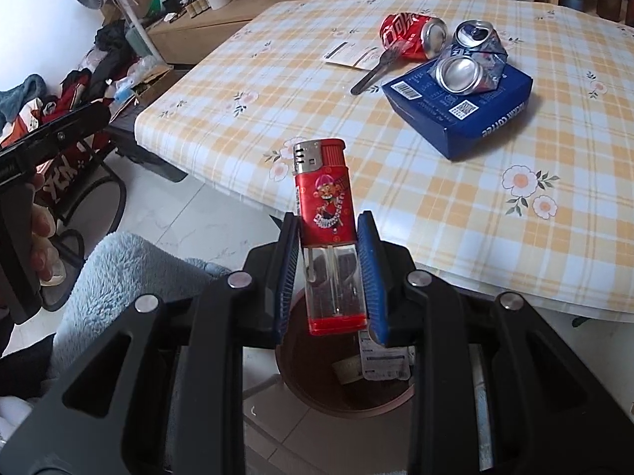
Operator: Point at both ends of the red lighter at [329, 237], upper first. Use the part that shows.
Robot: [320, 139] and [339, 333]
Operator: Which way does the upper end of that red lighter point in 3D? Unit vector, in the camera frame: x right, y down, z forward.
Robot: [-0.08, -0.99, 0.09]
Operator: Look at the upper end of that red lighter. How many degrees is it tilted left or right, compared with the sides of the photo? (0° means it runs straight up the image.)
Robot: 5 deg left
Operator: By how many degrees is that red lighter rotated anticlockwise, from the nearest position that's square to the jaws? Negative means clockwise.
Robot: 7
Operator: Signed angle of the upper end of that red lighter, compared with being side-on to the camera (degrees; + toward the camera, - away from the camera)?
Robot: -5
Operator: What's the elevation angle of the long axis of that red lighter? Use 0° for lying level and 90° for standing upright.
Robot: 23 deg
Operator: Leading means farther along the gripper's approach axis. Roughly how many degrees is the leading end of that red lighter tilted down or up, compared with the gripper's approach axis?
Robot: 53 deg up
